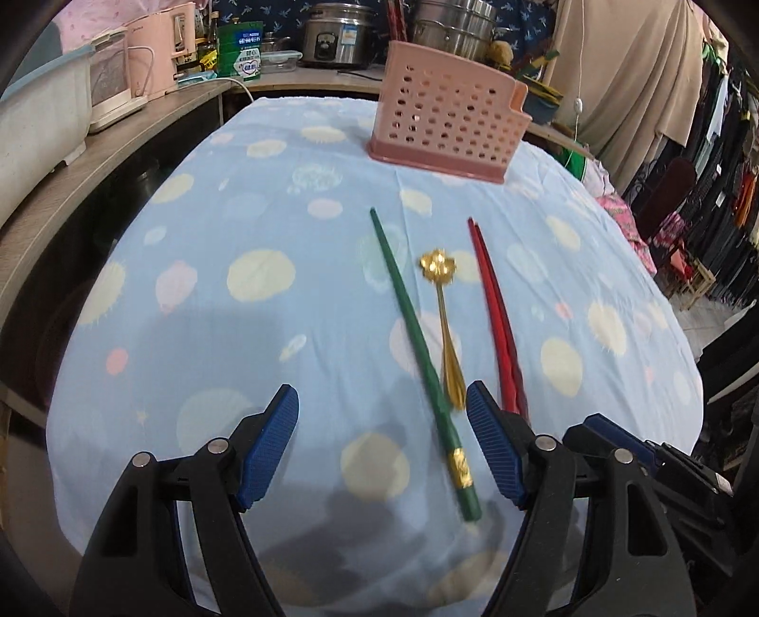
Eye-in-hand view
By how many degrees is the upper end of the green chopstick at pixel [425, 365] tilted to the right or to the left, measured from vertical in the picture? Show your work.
Ends: upper [371, 208]; lower [474, 521]
Result: 18 degrees to the left.

